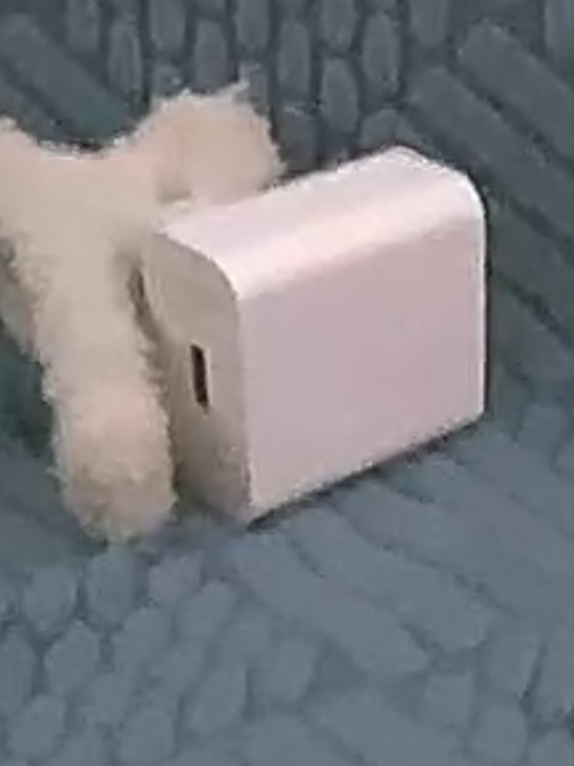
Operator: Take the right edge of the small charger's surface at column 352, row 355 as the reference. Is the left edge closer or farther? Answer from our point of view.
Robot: Closer.
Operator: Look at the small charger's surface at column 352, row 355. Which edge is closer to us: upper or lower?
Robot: The upper edge.
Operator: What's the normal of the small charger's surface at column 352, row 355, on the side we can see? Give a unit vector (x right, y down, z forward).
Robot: [0.56, 0.32, -0.76]
